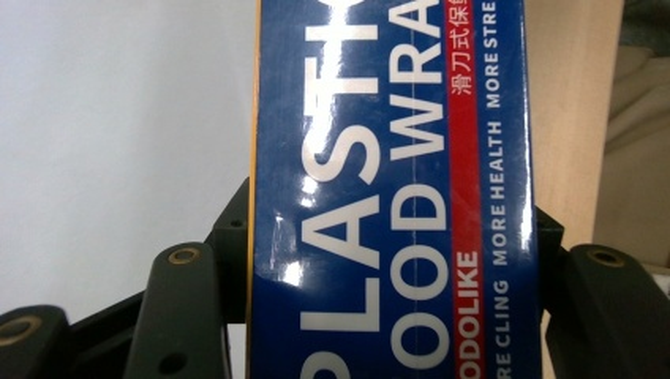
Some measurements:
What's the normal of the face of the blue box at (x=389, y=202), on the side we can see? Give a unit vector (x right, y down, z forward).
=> (-0.08, -0.11, -0.99)
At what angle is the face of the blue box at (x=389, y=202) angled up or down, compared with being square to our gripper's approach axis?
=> Up by 24°.
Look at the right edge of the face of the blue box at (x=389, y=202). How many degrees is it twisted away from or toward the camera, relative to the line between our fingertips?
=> Toward by 5°.
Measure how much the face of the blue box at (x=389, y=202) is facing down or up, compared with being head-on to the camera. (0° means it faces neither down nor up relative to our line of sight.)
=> Up by 4°.
